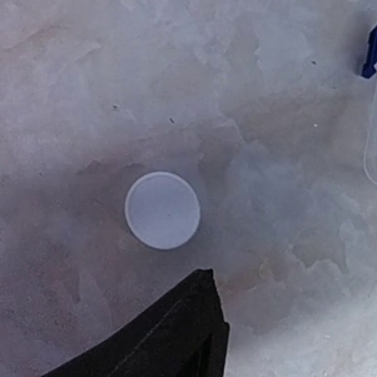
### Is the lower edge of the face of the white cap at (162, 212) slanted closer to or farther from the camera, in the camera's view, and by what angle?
closer to the camera by 7 degrees

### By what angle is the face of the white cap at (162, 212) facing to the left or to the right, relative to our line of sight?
to the left by 5 degrees

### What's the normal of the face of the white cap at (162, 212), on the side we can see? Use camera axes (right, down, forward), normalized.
(-0.02, -0.17, -0.98)

